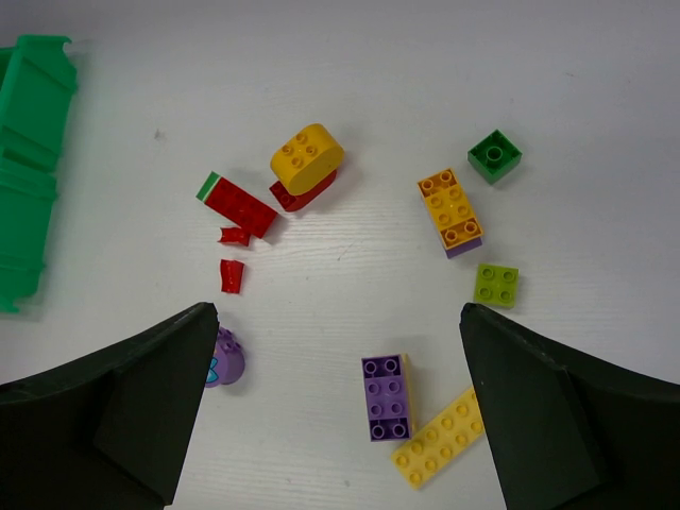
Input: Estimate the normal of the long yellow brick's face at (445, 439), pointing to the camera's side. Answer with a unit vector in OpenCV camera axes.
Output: (-0.32, -0.24, -0.92)
